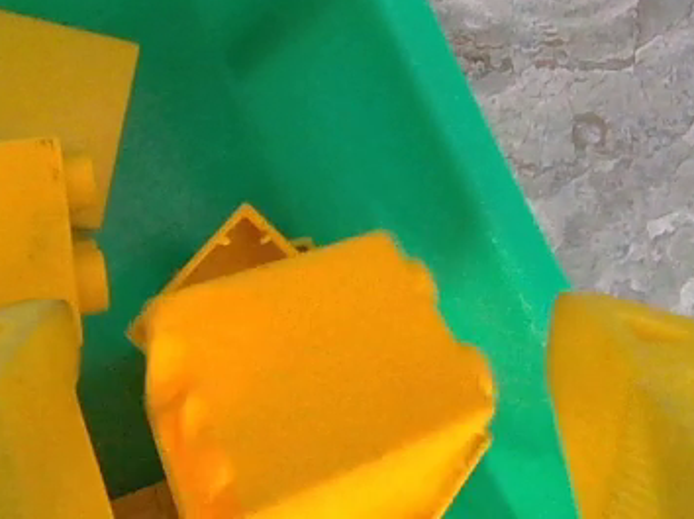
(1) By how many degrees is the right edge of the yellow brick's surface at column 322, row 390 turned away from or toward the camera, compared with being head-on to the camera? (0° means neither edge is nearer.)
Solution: 3° away.
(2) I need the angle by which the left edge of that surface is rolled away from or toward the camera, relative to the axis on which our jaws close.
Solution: 2° toward.
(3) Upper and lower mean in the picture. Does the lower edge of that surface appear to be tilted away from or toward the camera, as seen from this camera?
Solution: Toward.
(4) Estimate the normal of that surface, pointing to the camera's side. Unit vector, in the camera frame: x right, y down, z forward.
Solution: (0.07, -0.47, -0.88)
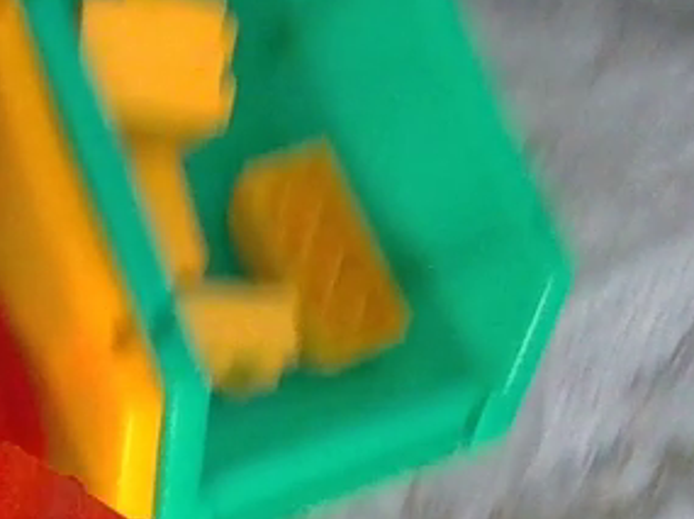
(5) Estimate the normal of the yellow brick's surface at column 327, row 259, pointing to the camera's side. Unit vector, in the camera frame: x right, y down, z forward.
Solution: (0.45, -0.28, -0.85)
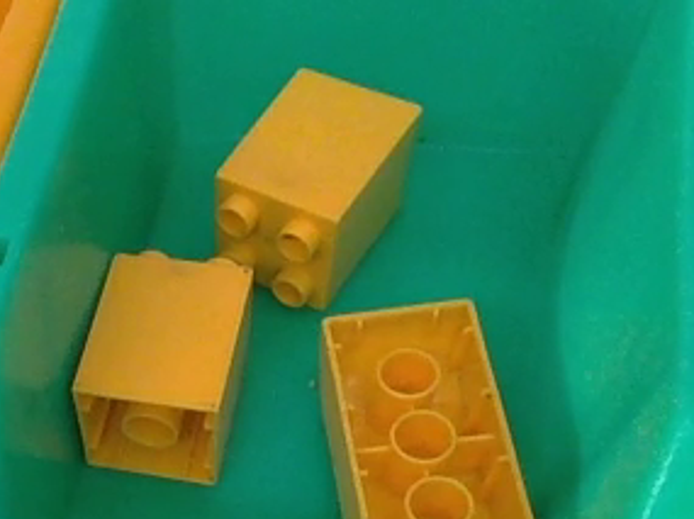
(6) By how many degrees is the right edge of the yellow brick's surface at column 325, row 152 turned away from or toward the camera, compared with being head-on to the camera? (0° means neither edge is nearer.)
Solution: 4° away.
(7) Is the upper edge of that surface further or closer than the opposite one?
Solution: Further.
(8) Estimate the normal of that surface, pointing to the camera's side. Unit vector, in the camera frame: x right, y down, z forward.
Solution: (0.08, -0.63, -0.77)
